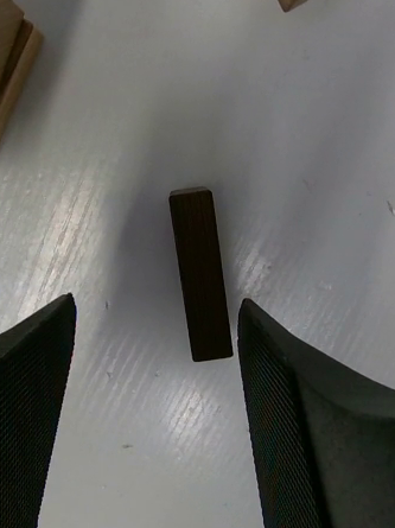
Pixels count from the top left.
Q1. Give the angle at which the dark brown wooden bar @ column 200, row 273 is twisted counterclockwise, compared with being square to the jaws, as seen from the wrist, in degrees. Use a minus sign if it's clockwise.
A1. 12

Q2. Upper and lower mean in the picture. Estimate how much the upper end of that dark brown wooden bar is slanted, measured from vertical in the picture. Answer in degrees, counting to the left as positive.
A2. 9

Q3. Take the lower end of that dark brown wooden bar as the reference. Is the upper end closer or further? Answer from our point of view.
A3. Closer.

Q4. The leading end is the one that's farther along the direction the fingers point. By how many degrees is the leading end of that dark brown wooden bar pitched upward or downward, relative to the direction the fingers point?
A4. Up by 49 degrees.

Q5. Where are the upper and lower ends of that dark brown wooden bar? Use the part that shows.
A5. column 187, row 188 and column 213, row 360

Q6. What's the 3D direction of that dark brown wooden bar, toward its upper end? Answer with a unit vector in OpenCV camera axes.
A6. (-0.15, -0.97, -0.21)

